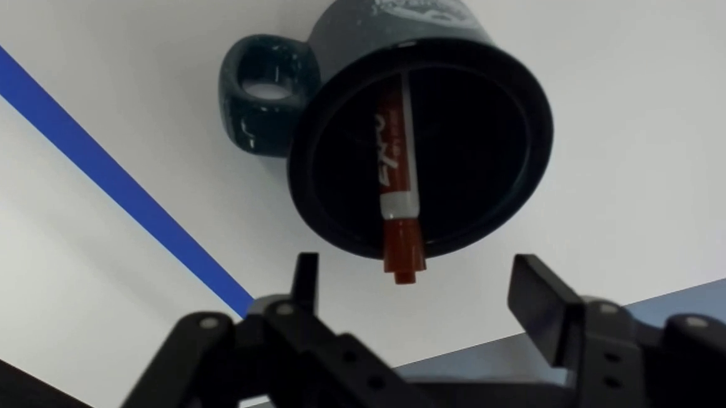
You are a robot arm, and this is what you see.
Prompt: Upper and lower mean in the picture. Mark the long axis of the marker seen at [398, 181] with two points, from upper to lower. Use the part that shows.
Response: [390, 74] and [405, 283]

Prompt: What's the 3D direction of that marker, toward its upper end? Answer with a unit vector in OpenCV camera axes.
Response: [-0.07, -1.00, 0.05]

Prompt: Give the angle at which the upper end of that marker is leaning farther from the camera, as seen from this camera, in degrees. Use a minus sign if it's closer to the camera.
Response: 6

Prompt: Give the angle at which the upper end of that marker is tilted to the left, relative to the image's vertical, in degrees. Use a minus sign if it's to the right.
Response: 4

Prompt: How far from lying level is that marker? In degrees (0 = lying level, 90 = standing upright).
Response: 44 degrees

